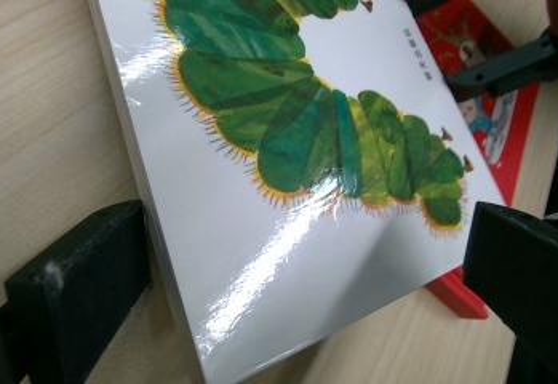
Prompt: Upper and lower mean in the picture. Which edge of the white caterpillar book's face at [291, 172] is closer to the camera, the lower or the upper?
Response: lower

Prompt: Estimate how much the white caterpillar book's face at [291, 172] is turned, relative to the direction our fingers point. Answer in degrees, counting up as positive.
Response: 36

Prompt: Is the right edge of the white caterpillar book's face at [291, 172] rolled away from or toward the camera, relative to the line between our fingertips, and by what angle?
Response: away by 23°

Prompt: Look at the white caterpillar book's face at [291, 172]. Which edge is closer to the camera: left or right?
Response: left

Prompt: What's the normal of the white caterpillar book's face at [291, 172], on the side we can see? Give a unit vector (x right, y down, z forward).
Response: x=0.41, y=-0.29, z=-0.87

